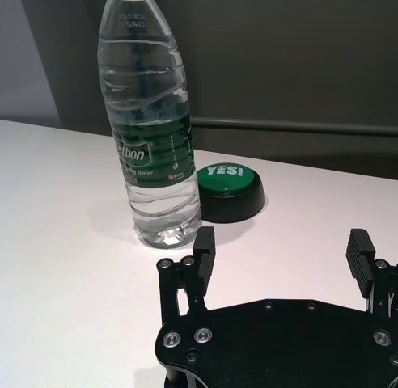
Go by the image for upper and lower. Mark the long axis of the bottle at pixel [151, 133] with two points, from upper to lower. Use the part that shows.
[131, 0] and [170, 248]
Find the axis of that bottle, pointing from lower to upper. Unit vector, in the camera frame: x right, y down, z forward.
x=-0.06, y=-0.81, z=-0.58
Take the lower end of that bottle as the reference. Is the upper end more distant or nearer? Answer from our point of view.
Nearer
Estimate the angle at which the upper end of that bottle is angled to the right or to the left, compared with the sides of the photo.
9° to the left
